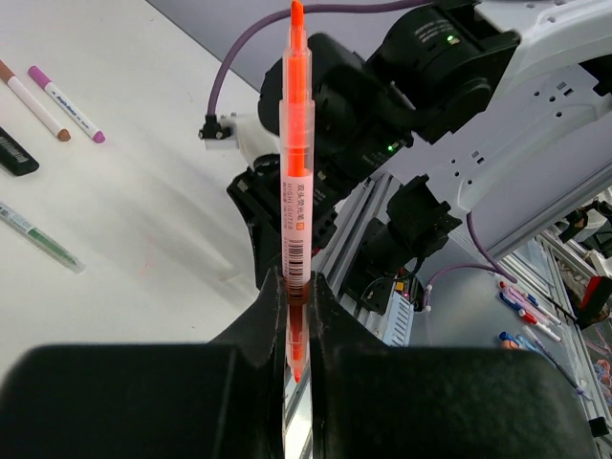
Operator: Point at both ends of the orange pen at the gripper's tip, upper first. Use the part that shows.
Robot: 298,0 and 297,381
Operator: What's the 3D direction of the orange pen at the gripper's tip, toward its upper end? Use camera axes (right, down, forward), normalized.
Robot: (0.01, -0.92, -0.38)
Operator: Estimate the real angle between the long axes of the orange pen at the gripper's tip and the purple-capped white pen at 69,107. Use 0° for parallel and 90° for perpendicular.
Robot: 53°.
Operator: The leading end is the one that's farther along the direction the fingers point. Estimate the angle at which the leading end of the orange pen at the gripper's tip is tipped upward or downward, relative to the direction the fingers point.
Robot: 63° up.
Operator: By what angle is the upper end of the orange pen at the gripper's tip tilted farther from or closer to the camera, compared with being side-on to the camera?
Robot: 22° closer.
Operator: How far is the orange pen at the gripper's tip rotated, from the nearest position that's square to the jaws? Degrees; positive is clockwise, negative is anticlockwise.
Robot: 0
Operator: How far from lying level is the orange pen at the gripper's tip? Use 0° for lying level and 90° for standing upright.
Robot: 53°.
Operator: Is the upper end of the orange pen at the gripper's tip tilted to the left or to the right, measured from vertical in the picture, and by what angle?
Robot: 0°.
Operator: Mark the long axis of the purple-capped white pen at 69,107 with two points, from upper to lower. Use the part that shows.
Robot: 30,67 and 102,142
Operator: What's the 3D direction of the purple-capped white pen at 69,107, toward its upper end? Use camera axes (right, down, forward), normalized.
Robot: (-0.71, -0.70, 0.10)
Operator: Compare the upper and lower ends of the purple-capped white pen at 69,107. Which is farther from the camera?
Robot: Upper.
